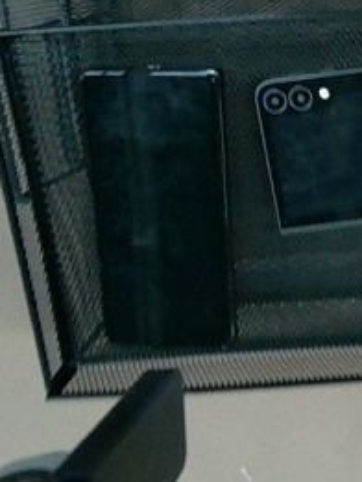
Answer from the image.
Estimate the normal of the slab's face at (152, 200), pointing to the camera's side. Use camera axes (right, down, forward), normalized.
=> [-0.26, 0.24, -0.94]
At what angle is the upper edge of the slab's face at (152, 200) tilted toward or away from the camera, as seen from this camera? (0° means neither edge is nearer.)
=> Toward by 11°
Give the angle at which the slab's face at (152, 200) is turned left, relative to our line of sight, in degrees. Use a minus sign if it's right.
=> 18
